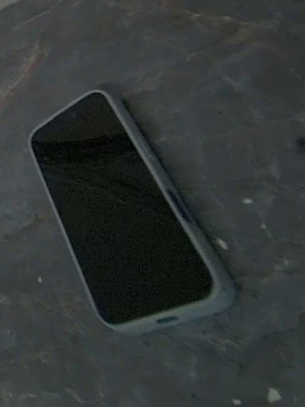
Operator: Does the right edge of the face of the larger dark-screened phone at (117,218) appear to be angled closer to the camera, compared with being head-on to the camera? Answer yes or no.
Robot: yes
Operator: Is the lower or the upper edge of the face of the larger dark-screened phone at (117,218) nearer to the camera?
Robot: lower
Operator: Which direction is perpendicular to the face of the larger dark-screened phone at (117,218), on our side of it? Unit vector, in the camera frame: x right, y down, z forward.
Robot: [-0.63, -0.28, -0.73]
